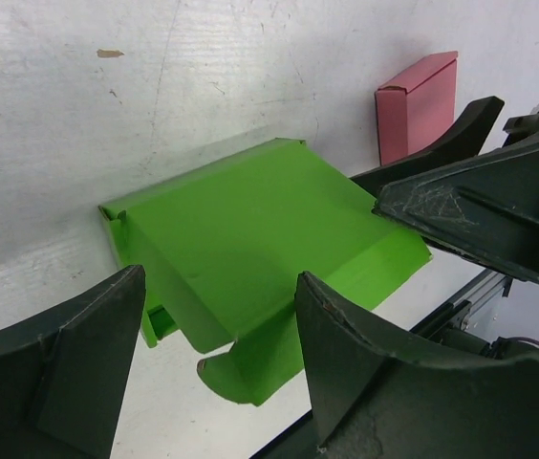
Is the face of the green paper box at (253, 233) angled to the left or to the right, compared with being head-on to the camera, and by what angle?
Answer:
8° right
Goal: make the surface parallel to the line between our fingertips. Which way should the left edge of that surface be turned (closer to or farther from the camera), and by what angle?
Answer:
turn it 4° farther from the camera
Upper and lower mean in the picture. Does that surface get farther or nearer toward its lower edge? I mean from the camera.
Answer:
nearer
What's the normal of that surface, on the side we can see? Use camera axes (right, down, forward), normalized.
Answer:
x=0.13, y=-0.72, z=-0.69
